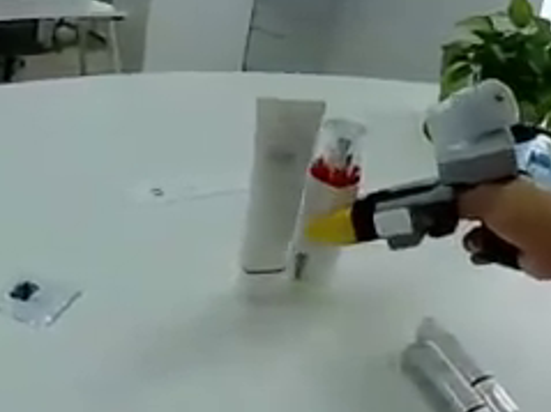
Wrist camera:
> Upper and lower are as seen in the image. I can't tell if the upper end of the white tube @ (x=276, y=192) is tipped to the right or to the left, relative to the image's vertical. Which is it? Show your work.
Ends: upper (x=292, y=96); lower (x=258, y=287)
Result: to the right
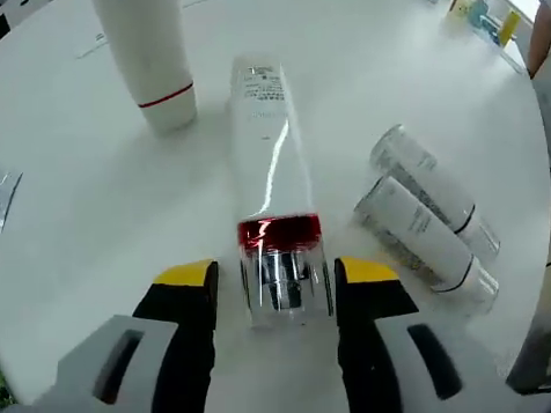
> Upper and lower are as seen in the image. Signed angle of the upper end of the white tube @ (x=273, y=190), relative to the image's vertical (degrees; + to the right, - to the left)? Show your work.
Ends: upper (x=257, y=55); lower (x=289, y=324)
Result: -7
